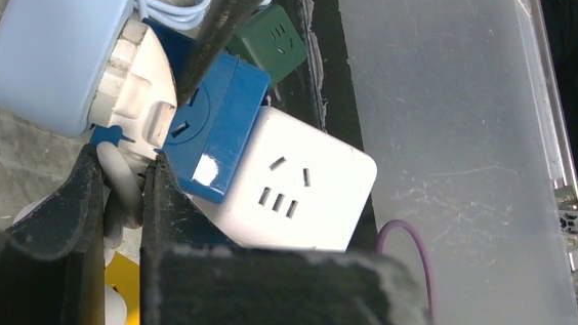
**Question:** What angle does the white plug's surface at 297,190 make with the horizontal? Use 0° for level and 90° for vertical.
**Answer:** 20 degrees

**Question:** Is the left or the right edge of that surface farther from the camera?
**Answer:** the right edge

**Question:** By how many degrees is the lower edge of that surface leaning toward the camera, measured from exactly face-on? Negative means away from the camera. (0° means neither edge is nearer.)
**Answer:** -7

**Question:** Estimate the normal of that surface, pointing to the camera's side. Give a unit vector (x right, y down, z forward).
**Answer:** [0.39, 0.05, -0.92]

